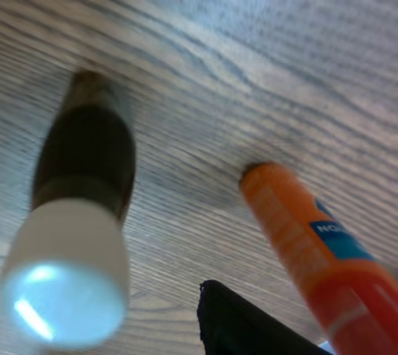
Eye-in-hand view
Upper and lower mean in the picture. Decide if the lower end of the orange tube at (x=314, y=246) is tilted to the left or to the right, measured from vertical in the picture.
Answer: right
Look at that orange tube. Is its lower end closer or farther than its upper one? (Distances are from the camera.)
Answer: closer
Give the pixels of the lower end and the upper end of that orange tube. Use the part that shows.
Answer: (x=394, y=354) and (x=256, y=165)
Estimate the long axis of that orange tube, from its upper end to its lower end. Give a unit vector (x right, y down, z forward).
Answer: x=0.21, y=0.54, z=-0.82
